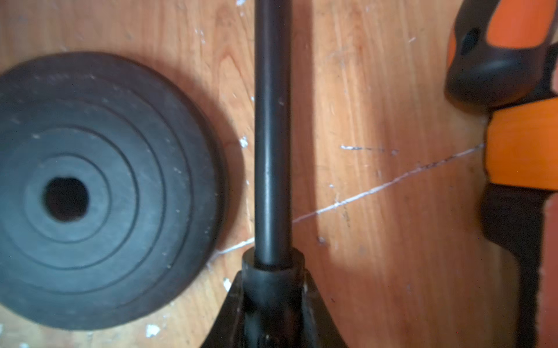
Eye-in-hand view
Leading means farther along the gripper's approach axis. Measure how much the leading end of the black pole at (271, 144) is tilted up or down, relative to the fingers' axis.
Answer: Up by 62°
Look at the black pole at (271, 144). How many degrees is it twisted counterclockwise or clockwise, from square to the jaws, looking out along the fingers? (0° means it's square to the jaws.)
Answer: 0°
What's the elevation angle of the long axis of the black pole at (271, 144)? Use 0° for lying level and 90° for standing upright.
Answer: 4°
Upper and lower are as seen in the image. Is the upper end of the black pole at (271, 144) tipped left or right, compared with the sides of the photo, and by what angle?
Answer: 0°
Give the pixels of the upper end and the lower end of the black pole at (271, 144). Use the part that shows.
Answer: (272, 0) and (270, 269)
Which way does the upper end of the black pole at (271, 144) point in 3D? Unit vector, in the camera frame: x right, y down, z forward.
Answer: (0.01, -1.00, 0.00)
